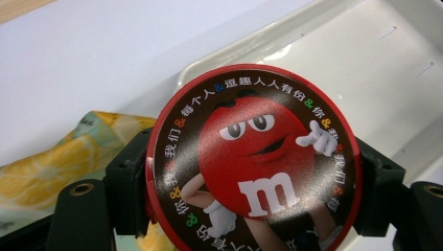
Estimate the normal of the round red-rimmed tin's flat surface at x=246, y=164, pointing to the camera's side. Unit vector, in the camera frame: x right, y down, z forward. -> (0.06, -0.22, -0.97)
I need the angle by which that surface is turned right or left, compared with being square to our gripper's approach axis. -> Right by 4 deg.
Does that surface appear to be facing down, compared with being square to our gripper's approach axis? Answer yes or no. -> No.
